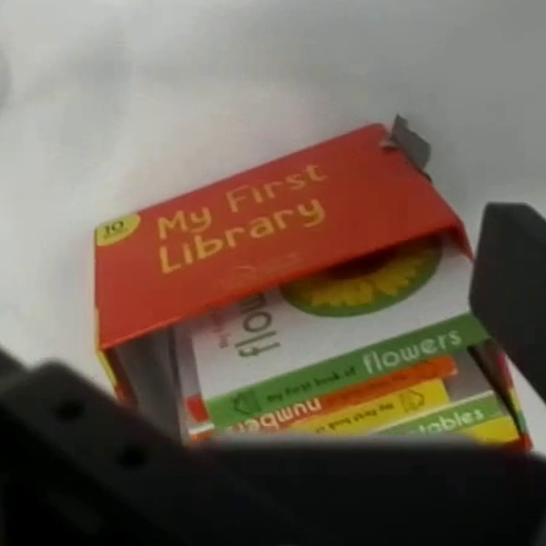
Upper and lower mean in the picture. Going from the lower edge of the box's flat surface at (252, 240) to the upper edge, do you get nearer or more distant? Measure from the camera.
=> More distant.
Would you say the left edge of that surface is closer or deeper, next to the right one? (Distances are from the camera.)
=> Deeper.
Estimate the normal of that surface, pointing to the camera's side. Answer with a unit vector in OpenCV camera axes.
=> (-0.31, -0.81, -0.50)
